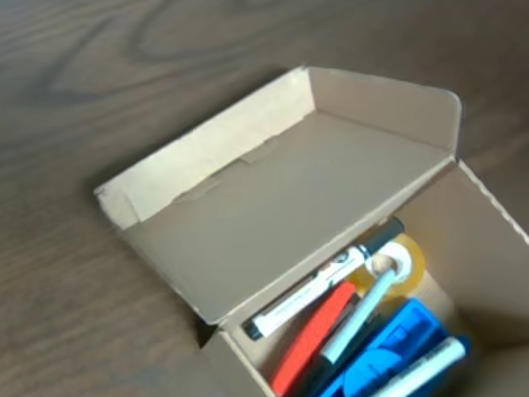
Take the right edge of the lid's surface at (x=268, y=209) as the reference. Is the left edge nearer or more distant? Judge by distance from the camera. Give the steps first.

Normal (right, down, forward): x=-0.24, y=-0.80, z=-0.55
Result: more distant

